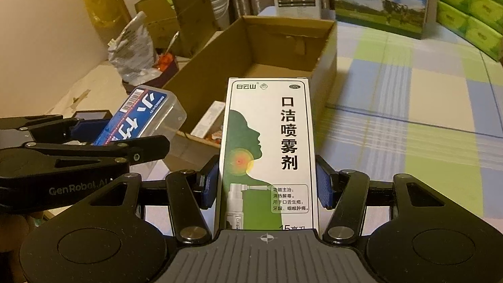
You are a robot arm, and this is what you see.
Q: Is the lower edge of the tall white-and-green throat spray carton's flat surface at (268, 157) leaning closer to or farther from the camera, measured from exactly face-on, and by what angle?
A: 22 degrees closer
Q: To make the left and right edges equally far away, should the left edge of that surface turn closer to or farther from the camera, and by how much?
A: turn it 2 degrees closer to the camera
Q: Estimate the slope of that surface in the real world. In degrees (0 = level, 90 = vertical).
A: 16 degrees
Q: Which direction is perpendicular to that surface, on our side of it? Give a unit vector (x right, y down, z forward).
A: [-0.09, -0.43, -0.90]
